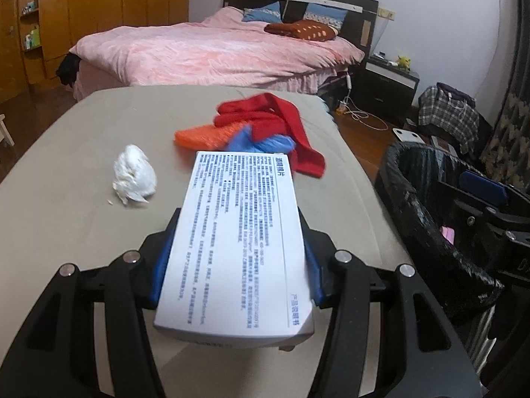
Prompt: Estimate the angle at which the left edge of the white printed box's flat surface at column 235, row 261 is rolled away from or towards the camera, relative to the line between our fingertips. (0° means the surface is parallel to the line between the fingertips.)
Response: 1 deg towards the camera

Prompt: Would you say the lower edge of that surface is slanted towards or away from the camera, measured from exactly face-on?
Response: towards the camera

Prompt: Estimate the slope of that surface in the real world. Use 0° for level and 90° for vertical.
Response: 3 deg

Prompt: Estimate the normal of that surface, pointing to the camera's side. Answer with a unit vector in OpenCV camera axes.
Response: (0.10, -0.70, -0.70)

